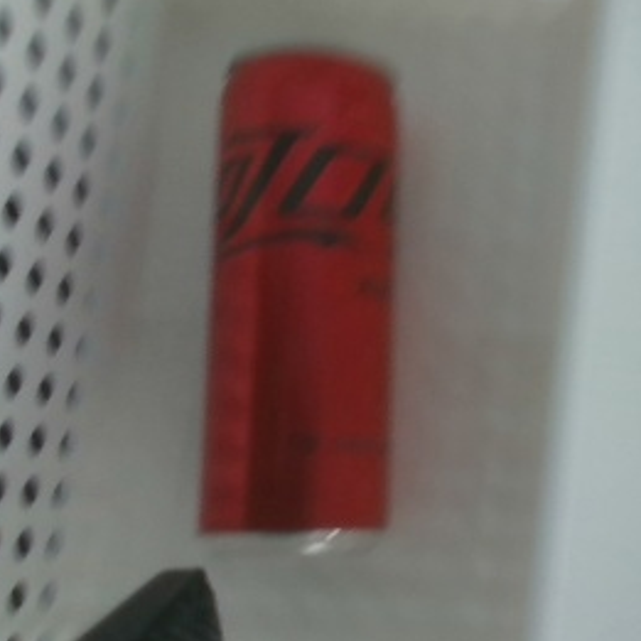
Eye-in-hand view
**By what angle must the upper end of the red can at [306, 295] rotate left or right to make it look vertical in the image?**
turn it left by 2 degrees

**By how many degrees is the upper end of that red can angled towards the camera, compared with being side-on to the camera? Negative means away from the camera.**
-9

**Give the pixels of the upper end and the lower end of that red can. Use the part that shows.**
[316, 50] and [296, 534]

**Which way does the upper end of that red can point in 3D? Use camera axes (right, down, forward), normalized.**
(0.04, -0.99, 0.12)

